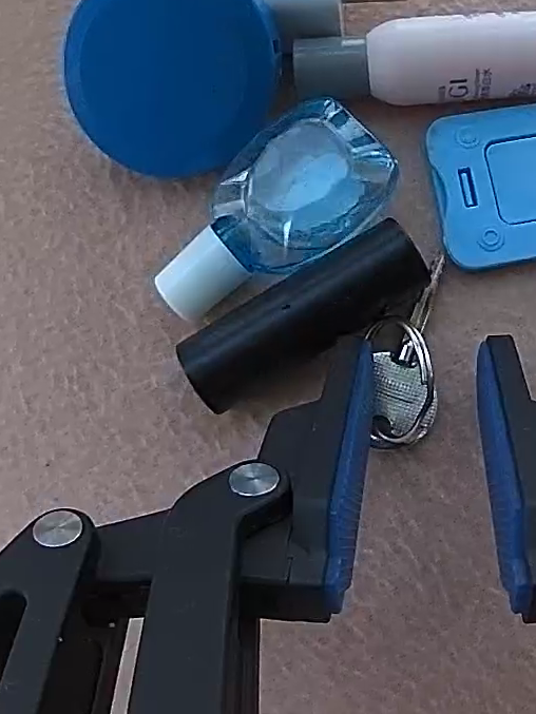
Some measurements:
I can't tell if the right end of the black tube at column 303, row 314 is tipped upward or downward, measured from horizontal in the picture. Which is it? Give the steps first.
Ends: right column 416, row 247; left column 189, row 380
Result: upward
